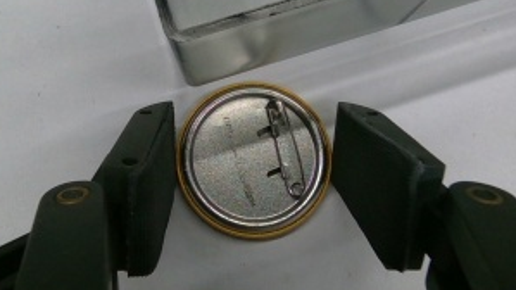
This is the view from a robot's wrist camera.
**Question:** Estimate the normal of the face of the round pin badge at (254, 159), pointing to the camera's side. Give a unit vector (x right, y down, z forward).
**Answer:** x=0.08, y=-0.13, z=-0.99

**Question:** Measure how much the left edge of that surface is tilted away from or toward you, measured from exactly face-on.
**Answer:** 4° toward me

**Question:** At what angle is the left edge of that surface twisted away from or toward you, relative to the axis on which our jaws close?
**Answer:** 0°

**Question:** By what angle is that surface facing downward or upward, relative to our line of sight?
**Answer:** 6° upward

